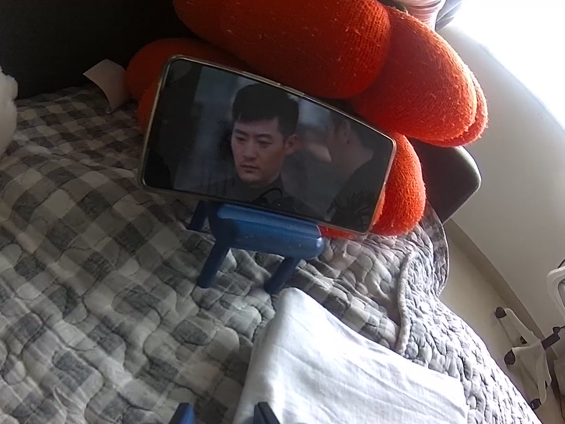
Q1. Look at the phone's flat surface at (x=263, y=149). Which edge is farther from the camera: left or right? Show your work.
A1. Normal (right, down, forward): (0.47, 0.24, -0.85)
Result: right

